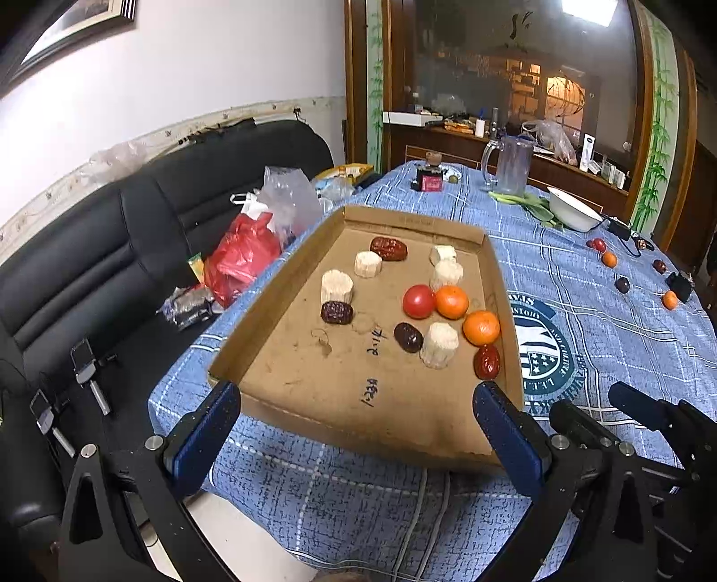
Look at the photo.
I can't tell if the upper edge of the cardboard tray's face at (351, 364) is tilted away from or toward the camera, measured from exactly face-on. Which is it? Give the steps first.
Normal (right, down, forward): x=0.06, y=-0.77, z=-0.63
Result: Away from the camera

